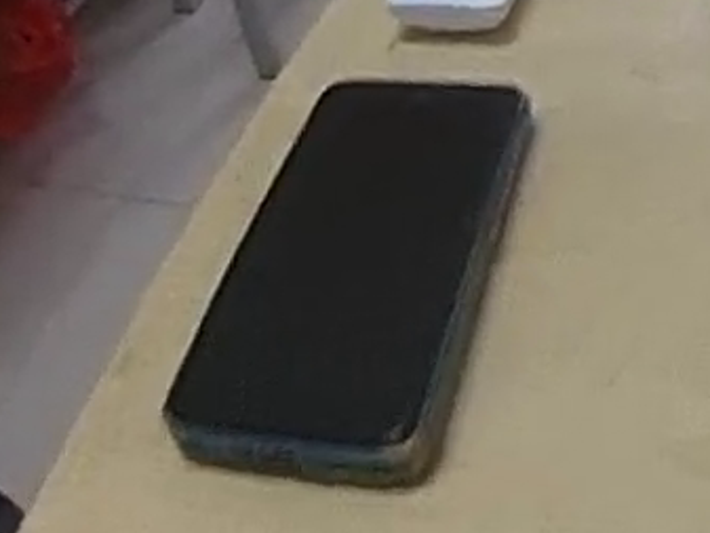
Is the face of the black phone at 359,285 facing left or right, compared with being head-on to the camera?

left

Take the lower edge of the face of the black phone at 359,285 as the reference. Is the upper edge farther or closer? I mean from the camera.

farther

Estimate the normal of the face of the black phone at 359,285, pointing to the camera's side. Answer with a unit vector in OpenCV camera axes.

x=-0.21, y=-0.75, z=-0.62

